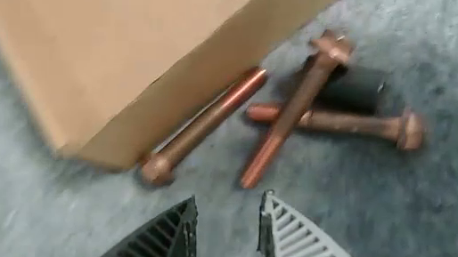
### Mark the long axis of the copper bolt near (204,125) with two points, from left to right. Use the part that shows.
(144,180) and (264,69)

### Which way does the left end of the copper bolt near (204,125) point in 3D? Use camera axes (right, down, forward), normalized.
(-0.73, 0.68, -0.07)

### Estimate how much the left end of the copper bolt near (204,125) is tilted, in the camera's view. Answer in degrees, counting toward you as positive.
2

